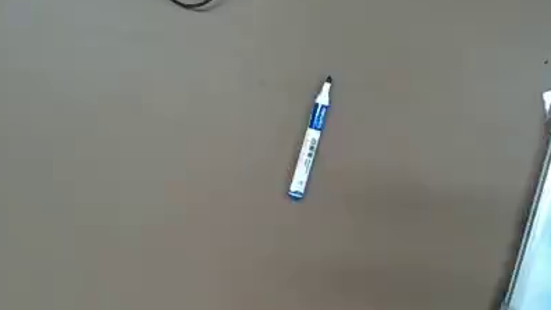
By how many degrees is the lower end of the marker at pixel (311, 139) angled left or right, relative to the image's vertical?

16 degrees left.

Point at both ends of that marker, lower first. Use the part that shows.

(294, 199) and (329, 76)

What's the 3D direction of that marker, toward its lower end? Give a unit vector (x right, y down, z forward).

[-0.27, 0.96, 0.03]

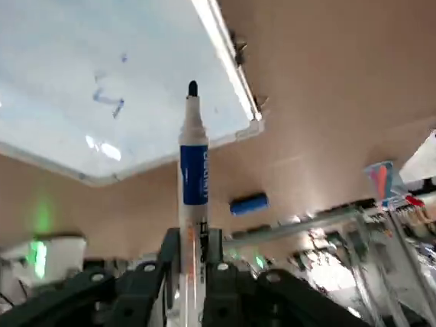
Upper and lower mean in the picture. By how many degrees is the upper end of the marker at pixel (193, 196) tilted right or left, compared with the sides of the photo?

0 degrees.

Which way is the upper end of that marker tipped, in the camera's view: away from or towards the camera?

Towards.

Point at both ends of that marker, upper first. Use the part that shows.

(192, 81) and (194, 326)

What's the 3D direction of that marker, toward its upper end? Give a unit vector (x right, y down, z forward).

[0.00, -1.00, -0.09]

